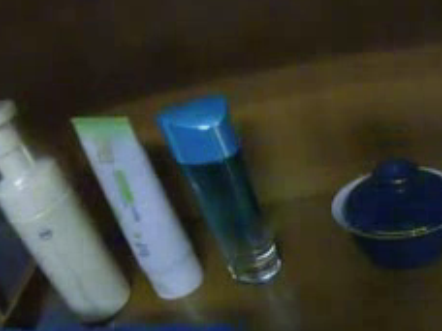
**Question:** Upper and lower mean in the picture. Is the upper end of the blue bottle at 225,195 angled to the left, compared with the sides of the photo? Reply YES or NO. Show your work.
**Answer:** Ends: upper 189,103; lower 263,287
Result: YES

